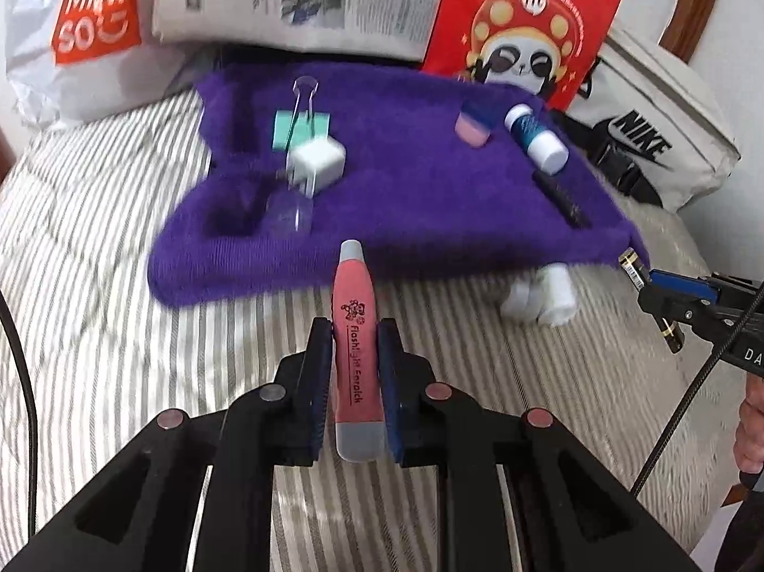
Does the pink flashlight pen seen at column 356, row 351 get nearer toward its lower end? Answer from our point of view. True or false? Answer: True.
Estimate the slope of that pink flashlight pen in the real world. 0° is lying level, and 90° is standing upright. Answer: 3°.
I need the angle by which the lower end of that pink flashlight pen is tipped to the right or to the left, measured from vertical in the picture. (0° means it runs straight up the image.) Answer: 3° right.
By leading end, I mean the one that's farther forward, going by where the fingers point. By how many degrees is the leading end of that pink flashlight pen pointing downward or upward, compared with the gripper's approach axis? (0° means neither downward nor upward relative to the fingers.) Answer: 41° up.
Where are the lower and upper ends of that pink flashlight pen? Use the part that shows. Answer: column 361, row 462 and column 350, row 240
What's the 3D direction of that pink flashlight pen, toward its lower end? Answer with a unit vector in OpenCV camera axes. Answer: x=0.09, y=0.90, z=-0.43
